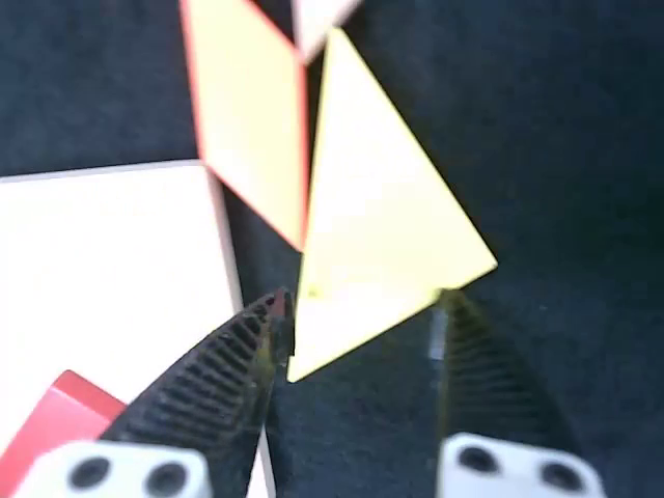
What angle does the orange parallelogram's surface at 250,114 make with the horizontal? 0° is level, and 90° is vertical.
4 degrees.
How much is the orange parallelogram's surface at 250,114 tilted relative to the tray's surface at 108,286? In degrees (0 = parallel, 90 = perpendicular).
3 degrees.
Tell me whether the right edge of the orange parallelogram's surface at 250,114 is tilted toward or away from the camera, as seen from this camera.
Toward.
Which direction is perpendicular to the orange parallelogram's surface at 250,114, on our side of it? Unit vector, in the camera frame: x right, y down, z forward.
[-0.15, 0.38, -0.91]
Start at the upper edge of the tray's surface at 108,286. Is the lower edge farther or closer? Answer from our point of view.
Farther.
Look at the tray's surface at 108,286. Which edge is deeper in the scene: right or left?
Left.
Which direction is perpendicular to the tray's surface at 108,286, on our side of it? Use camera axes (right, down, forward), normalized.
[-0.09, 0.40, -0.91]
